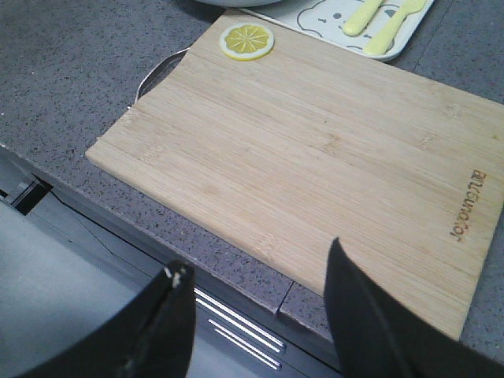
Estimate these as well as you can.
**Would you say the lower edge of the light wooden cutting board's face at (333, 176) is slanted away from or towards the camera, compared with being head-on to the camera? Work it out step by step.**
Normal (right, down, forward): (-0.04, -0.50, -0.87)
Result: Towards the camera.

